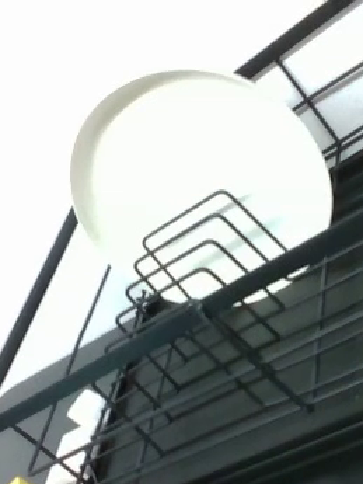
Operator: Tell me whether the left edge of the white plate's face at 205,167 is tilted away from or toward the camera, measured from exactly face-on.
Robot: away
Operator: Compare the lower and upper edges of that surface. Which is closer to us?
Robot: upper
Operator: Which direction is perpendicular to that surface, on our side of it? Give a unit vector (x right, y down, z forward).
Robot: (-0.16, 0.58, -0.80)
